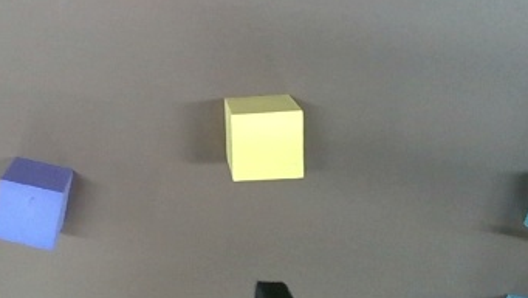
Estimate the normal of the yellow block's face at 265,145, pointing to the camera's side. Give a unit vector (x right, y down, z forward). [0.15, 0.30, -0.94]
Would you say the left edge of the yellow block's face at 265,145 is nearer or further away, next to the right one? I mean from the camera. nearer
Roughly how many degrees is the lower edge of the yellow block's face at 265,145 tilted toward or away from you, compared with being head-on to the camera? away by 17 degrees
